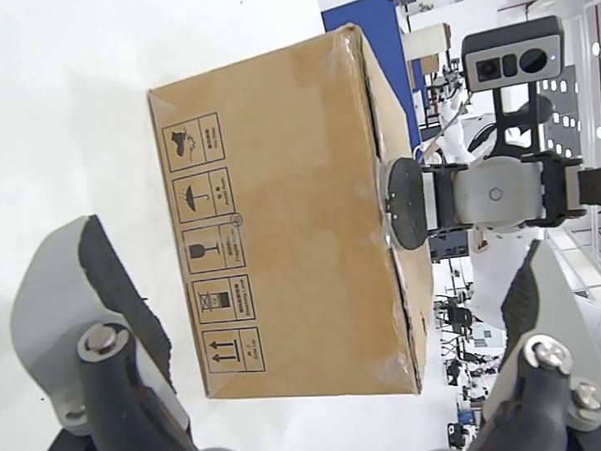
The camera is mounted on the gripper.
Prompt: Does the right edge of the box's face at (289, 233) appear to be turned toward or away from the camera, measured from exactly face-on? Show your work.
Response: Normal (right, down, forward): x=-0.33, y=0.10, z=-0.94
Result: Toward the camera

